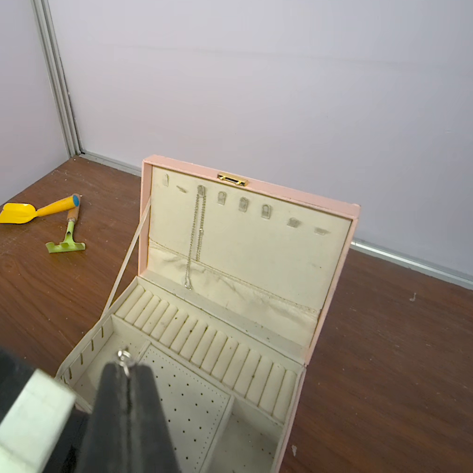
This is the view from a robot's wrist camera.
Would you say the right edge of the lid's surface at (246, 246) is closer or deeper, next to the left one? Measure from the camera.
Closer

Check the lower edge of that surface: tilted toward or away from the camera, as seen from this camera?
Away

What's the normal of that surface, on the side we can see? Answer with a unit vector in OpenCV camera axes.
[-0.33, 0.47, -0.82]

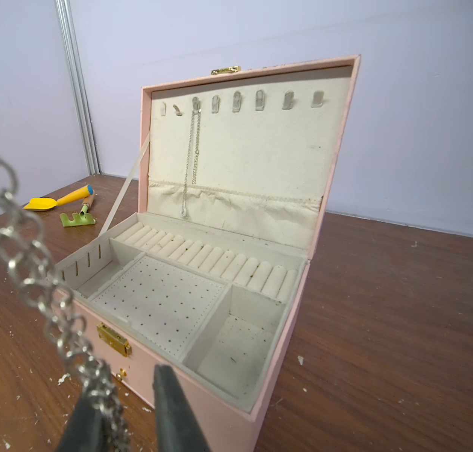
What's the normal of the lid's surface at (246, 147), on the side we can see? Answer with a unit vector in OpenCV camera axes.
[-0.32, 0.28, -0.91]

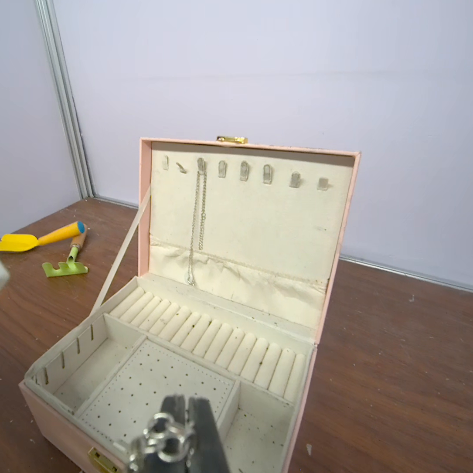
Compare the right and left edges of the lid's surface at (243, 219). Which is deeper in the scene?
Left

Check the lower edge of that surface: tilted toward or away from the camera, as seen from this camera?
Away

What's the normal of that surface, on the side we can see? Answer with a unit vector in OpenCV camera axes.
[-0.35, 0.29, -0.89]

